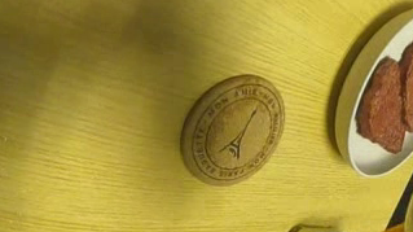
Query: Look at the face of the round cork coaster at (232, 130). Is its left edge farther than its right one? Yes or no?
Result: No
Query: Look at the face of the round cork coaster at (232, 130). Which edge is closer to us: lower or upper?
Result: The upper edge
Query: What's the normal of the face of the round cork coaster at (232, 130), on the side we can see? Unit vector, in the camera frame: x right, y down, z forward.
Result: [0.54, 0.40, -0.74]
